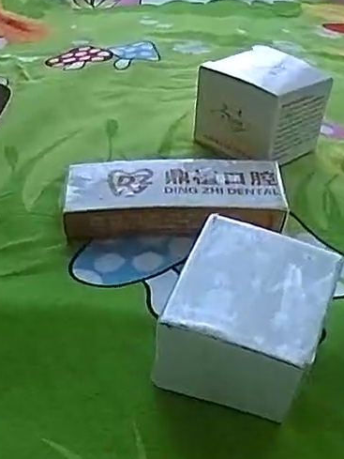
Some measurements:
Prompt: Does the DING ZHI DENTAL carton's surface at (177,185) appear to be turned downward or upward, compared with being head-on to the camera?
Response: Up.

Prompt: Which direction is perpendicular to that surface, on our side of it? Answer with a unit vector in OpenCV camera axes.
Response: [0.03, -0.72, -0.70]

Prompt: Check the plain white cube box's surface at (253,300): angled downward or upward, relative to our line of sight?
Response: Up.

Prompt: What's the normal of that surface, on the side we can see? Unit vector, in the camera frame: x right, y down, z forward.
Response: [0.04, -0.69, -0.72]

